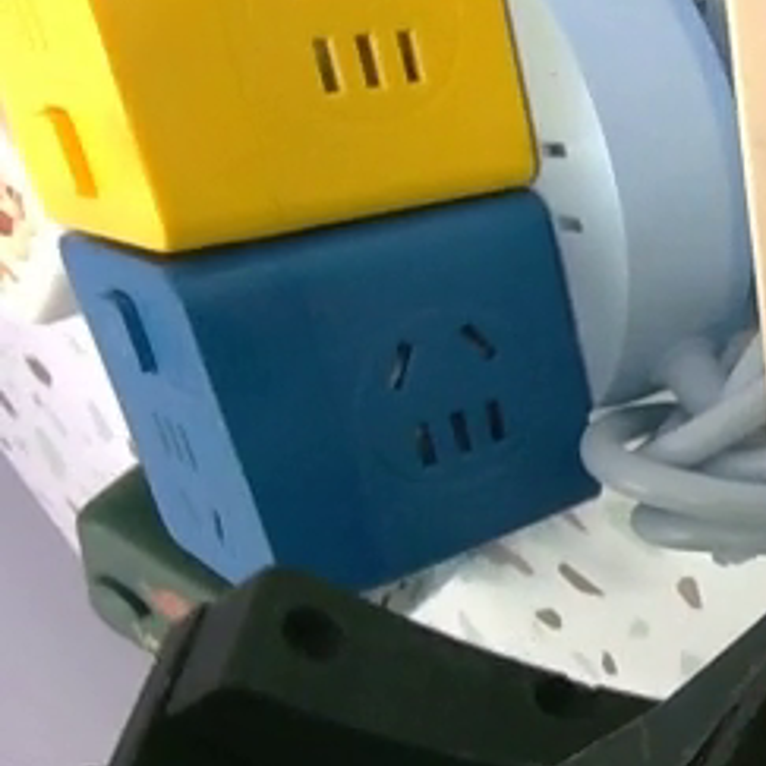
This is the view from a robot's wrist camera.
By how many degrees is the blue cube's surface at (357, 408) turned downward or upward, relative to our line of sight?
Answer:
12° down.
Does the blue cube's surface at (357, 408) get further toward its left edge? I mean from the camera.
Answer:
No.
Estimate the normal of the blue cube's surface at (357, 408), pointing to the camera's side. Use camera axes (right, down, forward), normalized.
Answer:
x=0.40, y=0.17, z=-0.90
